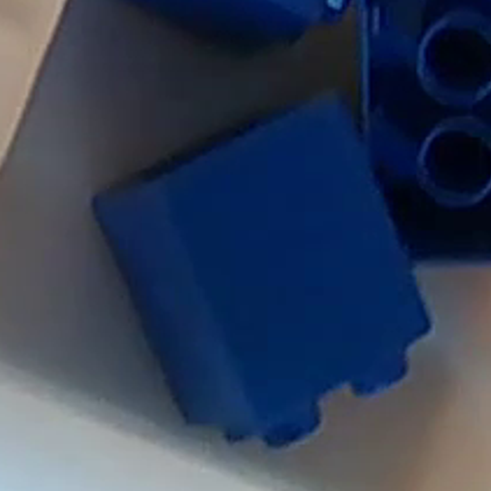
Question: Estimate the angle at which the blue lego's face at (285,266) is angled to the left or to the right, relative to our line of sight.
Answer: Right by 23 deg.

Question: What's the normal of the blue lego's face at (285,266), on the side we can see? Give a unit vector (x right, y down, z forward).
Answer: (0.36, -0.05, -0.93)

